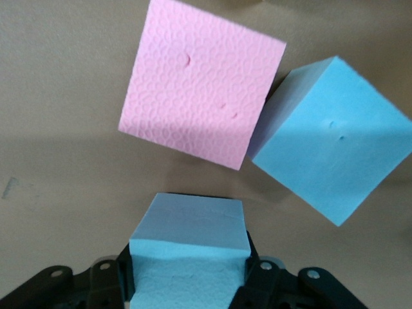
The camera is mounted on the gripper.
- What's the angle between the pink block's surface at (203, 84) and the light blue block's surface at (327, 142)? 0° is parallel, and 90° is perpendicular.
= 1 degree
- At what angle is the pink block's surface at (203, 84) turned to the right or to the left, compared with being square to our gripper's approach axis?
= Right by 1 degree
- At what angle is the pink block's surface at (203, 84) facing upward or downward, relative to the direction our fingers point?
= Down by 8 degrees
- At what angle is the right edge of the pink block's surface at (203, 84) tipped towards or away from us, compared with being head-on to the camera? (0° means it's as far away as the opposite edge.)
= 0 degrees
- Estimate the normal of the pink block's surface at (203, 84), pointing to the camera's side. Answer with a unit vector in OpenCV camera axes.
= x=0.01, y=0.22, z=-0.98
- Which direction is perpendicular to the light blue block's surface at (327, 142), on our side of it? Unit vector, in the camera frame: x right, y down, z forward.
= x=-0.01, y=0.24, z=-0.97
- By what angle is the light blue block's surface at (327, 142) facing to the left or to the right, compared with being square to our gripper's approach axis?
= 0 degrees
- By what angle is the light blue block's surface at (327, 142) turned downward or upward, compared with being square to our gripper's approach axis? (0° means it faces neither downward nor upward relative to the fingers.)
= Down by 9 degrees
